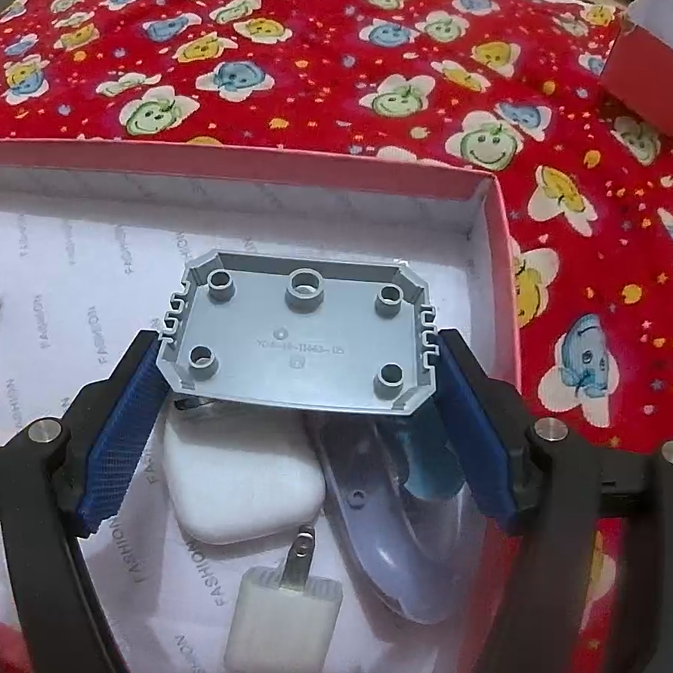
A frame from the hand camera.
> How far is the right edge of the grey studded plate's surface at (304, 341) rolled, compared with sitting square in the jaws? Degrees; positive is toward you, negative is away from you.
0
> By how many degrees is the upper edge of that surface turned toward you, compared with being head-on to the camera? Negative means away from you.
-26
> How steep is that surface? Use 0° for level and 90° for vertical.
3°.
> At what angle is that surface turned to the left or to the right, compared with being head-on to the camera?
1° right.
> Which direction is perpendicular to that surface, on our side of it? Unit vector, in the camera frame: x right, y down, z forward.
x=0.07, y=-0.44, z=-0.89
